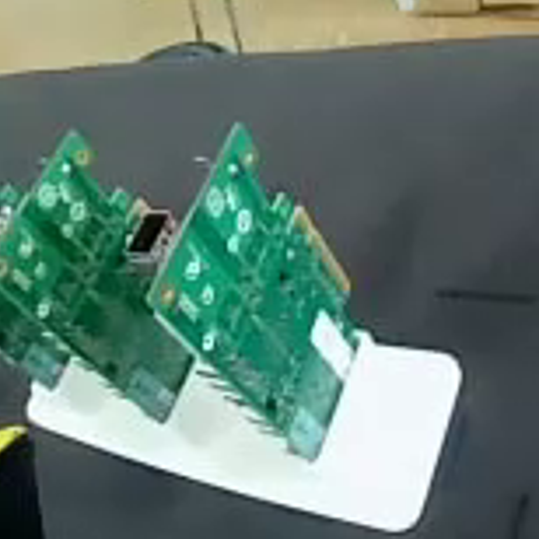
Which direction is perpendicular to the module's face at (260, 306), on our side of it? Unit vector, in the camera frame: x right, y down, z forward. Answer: [0.83, 0.08, -0.55]
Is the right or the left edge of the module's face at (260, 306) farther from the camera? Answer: right
